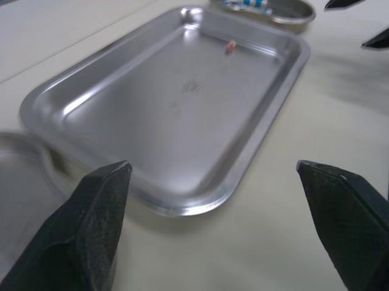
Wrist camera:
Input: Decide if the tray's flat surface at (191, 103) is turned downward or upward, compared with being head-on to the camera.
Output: Up.
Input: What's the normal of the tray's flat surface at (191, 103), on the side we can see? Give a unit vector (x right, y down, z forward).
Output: x=0.04, y=-0.65, z=-0.76
